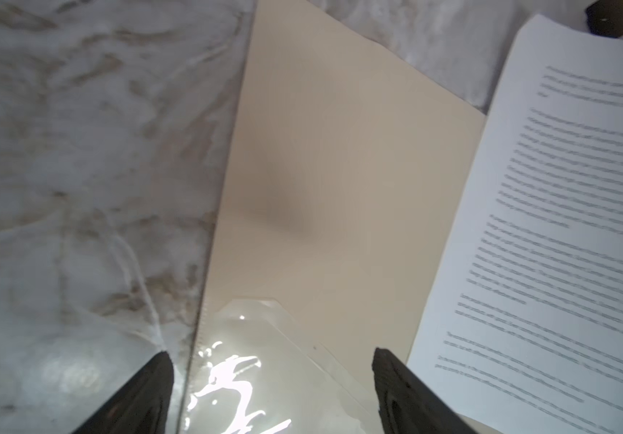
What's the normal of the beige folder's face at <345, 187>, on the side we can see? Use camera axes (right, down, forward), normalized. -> (0.51, 0.07, -0.86)
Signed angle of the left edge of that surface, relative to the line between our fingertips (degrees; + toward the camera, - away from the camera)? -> 21
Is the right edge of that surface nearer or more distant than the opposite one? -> More distant
